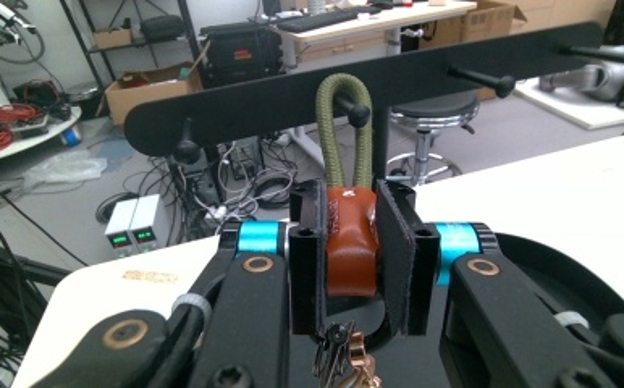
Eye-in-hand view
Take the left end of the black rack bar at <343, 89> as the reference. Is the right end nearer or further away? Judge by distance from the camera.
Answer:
further away
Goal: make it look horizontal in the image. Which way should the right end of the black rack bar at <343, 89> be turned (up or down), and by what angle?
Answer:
turn it down by 11 deg
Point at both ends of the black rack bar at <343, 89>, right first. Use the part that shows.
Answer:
<601, 37> and <124, 133>
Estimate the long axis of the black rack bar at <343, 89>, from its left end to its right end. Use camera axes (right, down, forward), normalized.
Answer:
x=0.95, y=-0.24, z=0.17
